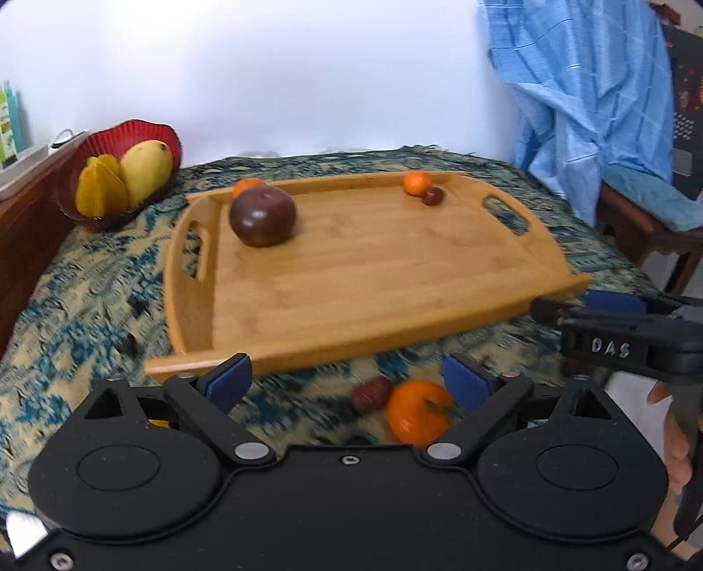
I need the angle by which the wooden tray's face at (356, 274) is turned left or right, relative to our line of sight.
5° right
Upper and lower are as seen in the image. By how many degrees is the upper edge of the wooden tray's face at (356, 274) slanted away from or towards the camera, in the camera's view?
50° away from the camera
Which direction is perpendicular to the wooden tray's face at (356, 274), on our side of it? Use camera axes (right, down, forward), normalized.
(0.04, -0.75, -0.66)
